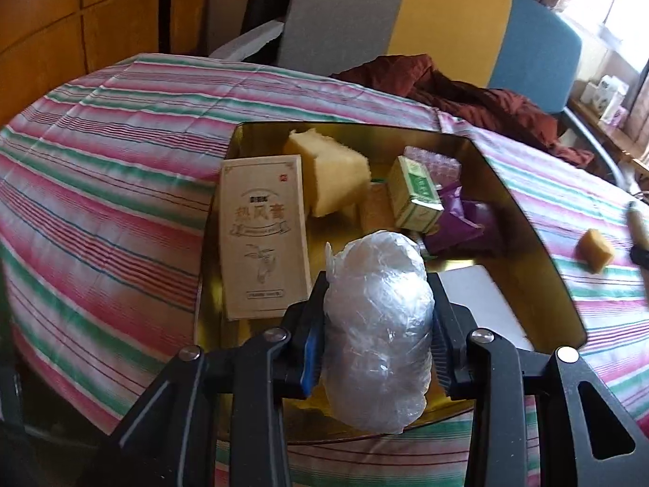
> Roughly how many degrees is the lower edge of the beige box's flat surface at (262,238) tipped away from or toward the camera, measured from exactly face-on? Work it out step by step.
Normal (right, down, forward): [0.10, -0.13, -0.99]
Result: toward the camera by 8 degrees
